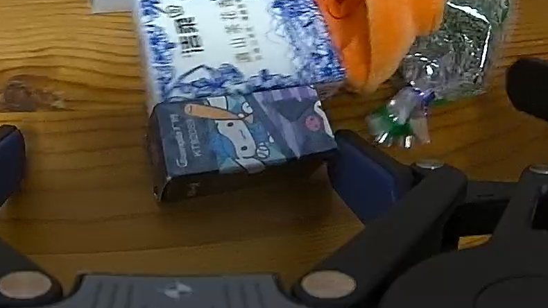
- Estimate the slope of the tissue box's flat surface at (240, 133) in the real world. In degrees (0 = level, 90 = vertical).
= 3°.
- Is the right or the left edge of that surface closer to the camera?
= Left.
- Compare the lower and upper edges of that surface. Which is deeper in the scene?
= Upper.
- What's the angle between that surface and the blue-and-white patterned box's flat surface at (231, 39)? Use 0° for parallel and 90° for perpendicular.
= 3°.
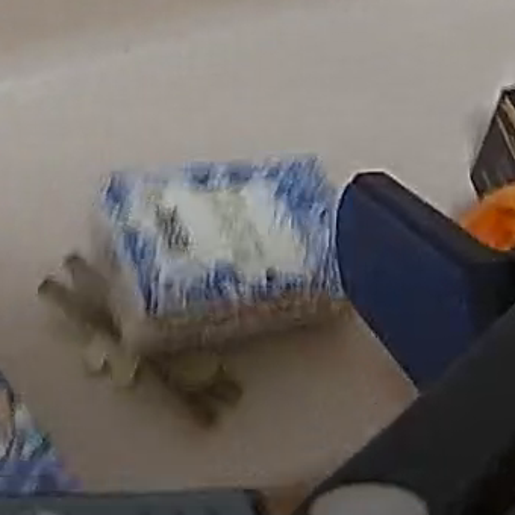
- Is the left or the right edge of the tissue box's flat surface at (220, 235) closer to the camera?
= Left.
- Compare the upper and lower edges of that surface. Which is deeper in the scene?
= Upper.
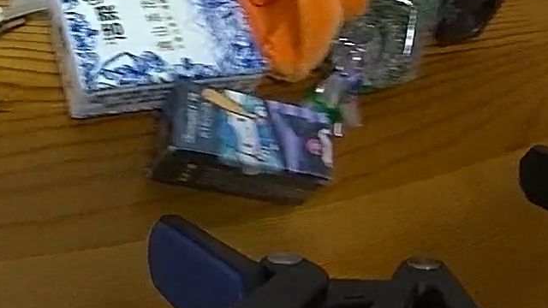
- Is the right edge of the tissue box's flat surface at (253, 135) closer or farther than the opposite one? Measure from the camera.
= Farther.
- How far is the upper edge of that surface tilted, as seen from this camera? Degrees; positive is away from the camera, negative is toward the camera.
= 30
